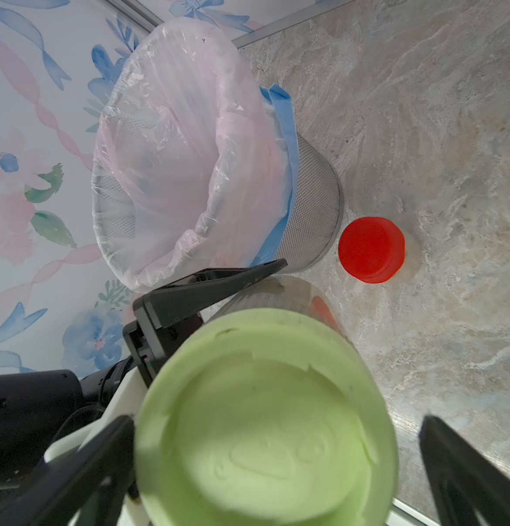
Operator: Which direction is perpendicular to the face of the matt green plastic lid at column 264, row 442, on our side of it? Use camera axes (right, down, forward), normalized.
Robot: [-0.15, 0.10, -0.98]
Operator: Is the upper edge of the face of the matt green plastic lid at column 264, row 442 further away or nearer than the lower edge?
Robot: Nearer
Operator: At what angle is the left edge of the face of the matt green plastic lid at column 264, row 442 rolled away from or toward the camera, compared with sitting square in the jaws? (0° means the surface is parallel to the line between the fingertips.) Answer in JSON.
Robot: {"direction": "away", "degrees": 3}
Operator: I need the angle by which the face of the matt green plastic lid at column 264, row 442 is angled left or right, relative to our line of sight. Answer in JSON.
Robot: {"direction": "left", "degrees": 8}
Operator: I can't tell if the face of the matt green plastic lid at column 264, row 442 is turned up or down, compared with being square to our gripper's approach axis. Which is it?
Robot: Up
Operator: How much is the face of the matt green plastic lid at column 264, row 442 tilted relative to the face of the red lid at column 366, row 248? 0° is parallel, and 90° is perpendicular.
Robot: 31°
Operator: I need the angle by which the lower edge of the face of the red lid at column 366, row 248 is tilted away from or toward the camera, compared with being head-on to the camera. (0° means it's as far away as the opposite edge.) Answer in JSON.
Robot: {"direction": "toward", "degrees": 3}
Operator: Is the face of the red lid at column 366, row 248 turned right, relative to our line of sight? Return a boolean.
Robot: False
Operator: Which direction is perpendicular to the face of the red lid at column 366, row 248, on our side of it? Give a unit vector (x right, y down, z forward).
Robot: [-0.63, -0.01, -0.78]
